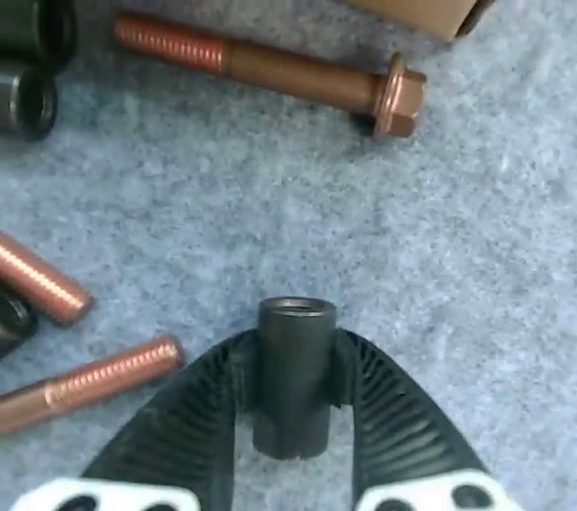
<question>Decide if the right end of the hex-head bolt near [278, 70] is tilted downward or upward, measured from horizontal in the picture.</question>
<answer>Down</answer>
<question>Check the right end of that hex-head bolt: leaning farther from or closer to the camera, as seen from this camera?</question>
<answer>Closer</answer>
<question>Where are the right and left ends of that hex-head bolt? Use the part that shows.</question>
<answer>[421, 108] and [114, 27]</answer>
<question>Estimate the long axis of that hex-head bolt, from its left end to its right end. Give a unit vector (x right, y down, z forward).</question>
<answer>[0.97, 0.24, -0.09]</answer>
